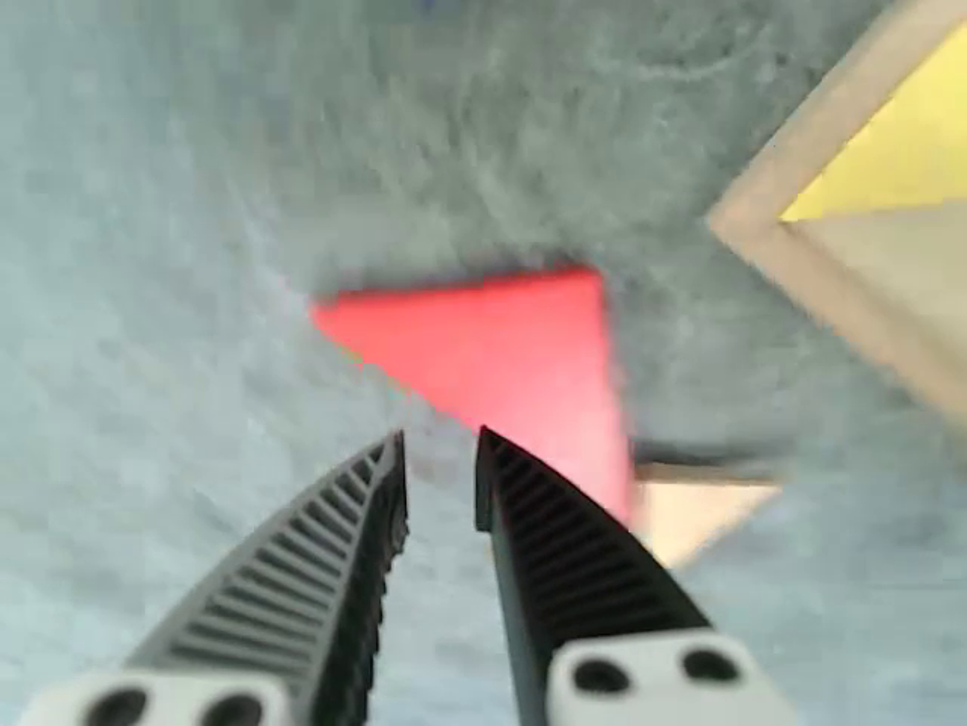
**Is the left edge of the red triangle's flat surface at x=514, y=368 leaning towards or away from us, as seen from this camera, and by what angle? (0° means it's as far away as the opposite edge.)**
2 deg away.

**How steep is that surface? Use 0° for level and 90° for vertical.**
2 deg.

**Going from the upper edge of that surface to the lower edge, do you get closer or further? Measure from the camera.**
Further.

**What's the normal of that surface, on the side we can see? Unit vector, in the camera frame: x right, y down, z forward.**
[-0.07, 0.36, -0.93]

